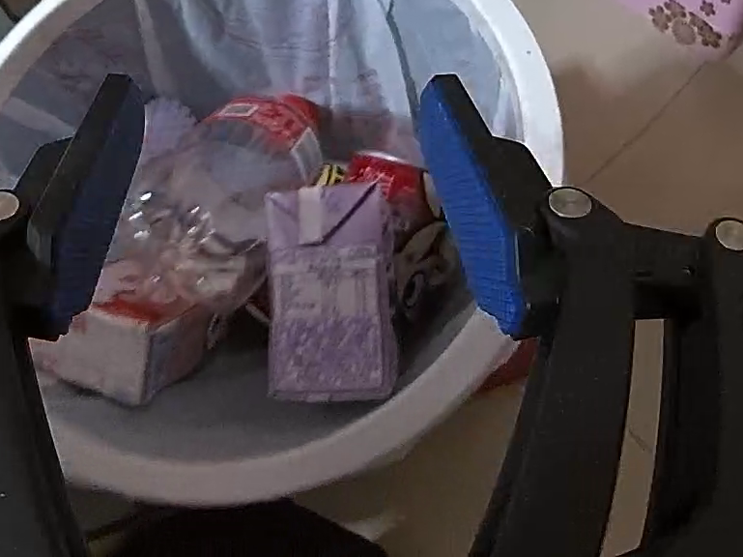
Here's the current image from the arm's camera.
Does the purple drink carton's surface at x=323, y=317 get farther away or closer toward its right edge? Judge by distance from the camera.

closer

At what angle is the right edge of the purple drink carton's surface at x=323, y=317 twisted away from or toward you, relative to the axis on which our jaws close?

toward by 18°

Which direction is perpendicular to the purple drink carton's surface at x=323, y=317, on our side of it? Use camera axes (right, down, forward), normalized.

(-0.15, -0.01, -0.99)

